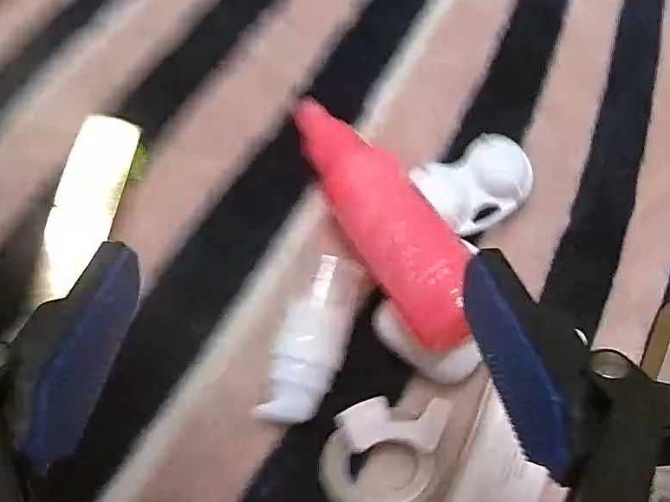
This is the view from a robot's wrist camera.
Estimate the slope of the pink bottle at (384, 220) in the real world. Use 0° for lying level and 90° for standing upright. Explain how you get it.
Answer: Ends: upper (305, 98); lower (463, 342)
Axis, lower to upper (right, down, forward): x=-0.42, y=-0.77, z=0.48
Up: x=0.11, y=-0.28, z=-0.95
Result: 17°
